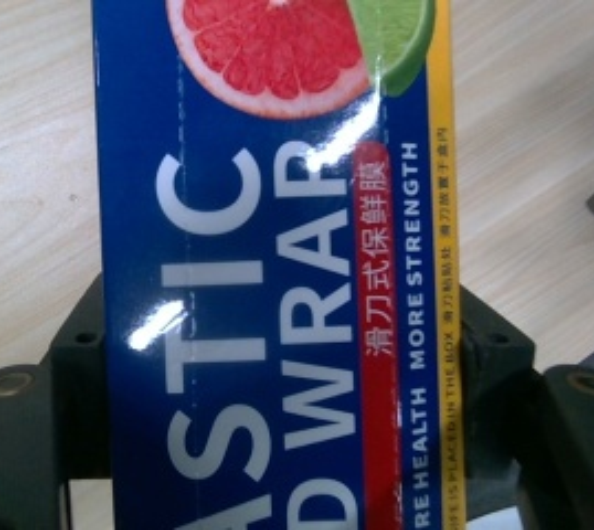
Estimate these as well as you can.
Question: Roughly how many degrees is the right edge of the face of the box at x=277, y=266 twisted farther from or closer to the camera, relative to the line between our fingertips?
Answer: 2° farther

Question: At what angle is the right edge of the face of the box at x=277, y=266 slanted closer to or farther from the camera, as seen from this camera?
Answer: 8° farther

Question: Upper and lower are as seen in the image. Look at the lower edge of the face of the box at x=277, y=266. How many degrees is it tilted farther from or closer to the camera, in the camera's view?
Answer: 2° farther

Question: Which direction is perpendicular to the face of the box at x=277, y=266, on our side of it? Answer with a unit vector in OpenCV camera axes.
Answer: (0.18, 0.03, -0.98)

